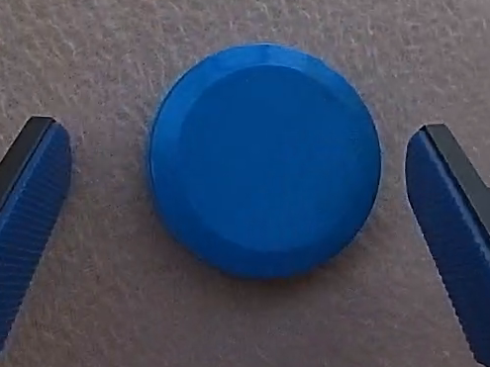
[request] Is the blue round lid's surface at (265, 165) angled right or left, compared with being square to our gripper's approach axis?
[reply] Right
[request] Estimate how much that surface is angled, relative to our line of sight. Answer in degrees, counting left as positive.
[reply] -14
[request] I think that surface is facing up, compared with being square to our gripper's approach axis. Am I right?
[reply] Yes
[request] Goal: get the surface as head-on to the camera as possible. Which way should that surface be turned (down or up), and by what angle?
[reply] Turn it 2 deg down
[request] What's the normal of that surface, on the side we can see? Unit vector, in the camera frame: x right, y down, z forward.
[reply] x=0.22, y=0.00, z=-0.98
